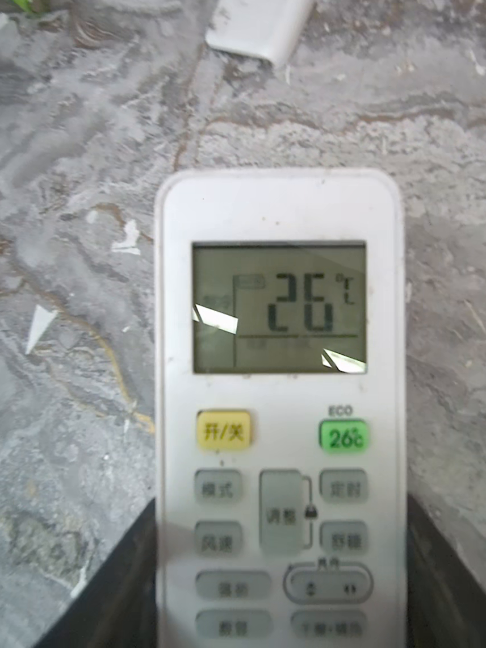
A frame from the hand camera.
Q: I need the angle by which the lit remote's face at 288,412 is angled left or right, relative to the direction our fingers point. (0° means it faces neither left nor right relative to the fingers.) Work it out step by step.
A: Normal (right, down, forward): (-0.11, 0.04, -0.99)
Fingers: (0.07, -0.50, 0.86)
Result: 2° left
